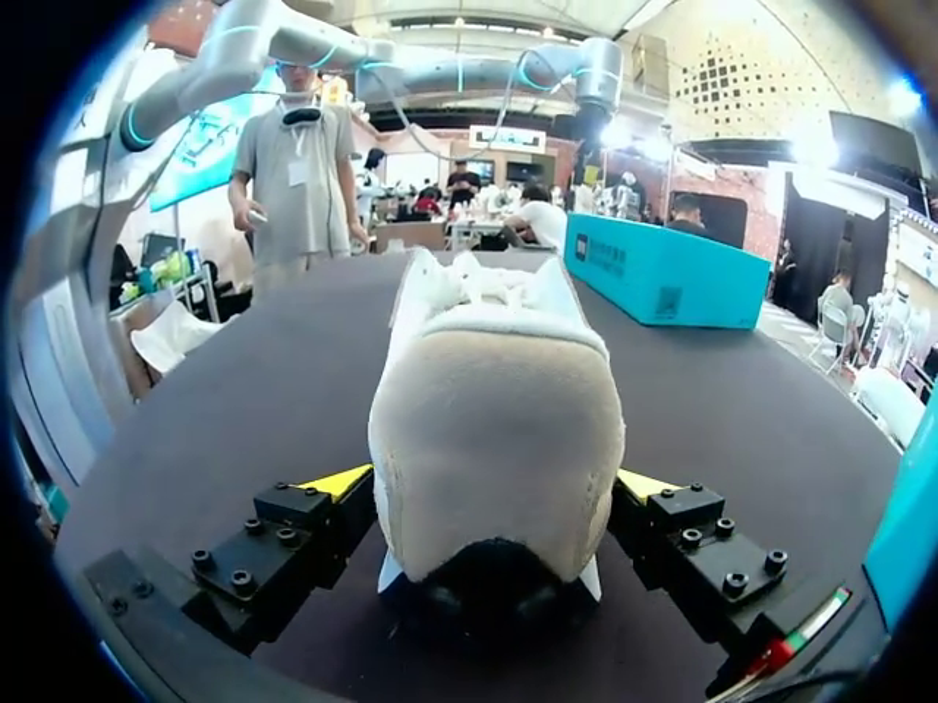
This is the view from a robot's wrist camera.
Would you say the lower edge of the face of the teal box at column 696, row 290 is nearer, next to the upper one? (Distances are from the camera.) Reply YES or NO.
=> NO
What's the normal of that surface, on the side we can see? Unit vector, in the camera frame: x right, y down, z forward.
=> (0.06, 0.46, -0.89)
